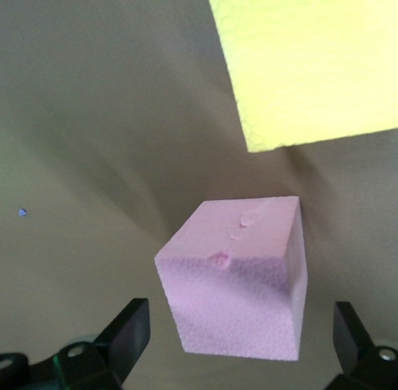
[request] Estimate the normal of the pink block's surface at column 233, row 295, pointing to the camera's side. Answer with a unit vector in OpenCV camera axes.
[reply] (-0.37, 0.37, -0.85)
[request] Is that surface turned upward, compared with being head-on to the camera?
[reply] no
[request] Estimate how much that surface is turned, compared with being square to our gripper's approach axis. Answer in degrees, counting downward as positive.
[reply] 17
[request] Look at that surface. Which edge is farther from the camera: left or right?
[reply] left
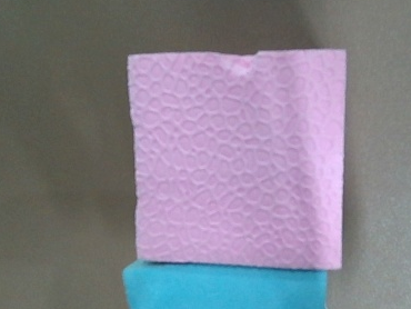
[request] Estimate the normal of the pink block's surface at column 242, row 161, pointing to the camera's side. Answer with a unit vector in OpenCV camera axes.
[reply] (-0.23, 0.11, -0.97)
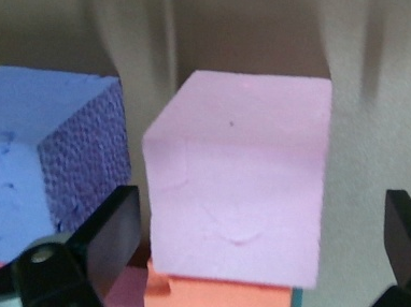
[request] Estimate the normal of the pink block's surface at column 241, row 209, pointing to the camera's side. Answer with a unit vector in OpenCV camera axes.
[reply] (-0.27, 0.53, -0.81)
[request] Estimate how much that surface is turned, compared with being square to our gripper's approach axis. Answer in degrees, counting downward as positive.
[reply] 14
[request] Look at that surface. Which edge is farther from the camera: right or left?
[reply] left
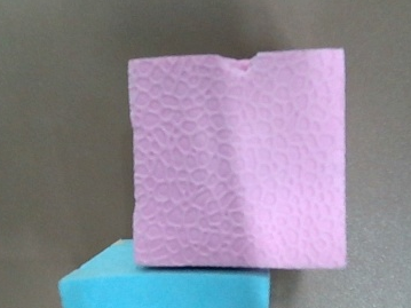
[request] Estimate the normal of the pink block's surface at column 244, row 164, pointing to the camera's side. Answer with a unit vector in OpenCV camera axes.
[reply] (-0.10, -0.02, -1.00)
